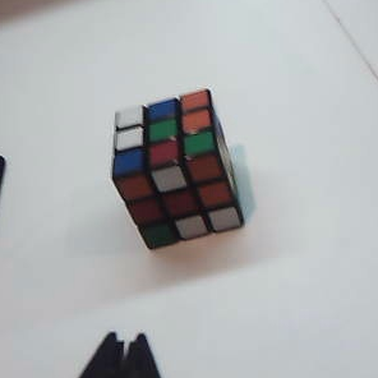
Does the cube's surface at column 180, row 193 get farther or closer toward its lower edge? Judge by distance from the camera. farther
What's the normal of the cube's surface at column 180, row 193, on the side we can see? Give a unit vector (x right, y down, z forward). x=0.06, y=0.70, z=-0.71
